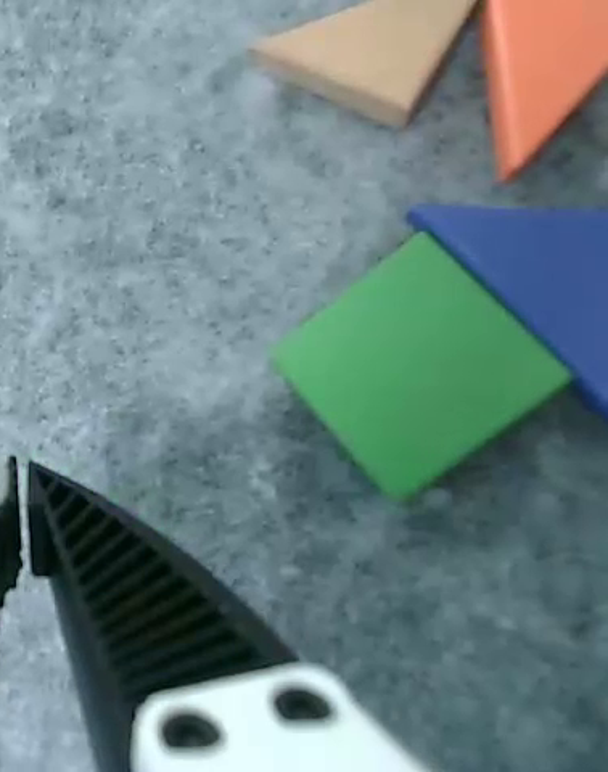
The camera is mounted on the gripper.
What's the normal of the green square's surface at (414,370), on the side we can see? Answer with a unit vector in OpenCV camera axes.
(0.02, -0.14, -0.99)
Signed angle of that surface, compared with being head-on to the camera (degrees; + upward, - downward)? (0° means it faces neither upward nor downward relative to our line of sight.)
9
